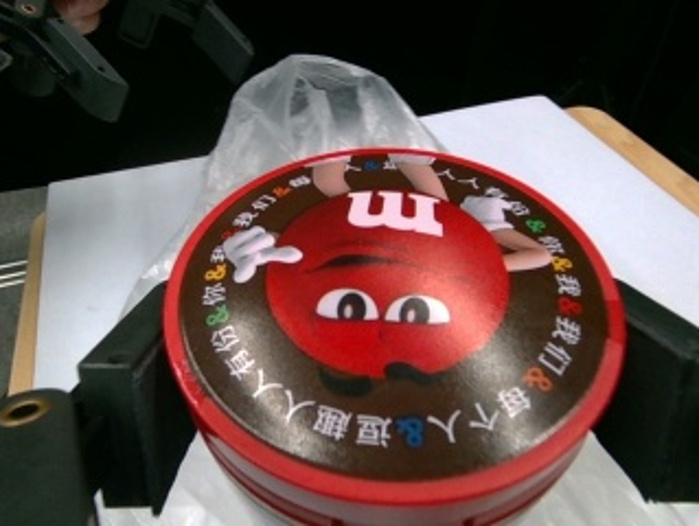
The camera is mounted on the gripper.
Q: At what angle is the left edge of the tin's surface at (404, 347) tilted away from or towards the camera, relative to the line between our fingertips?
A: Away by 1°
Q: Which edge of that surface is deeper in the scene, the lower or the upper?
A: Upper
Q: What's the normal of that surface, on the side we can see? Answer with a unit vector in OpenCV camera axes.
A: x=0.00, y=-0.68, z=-0.74
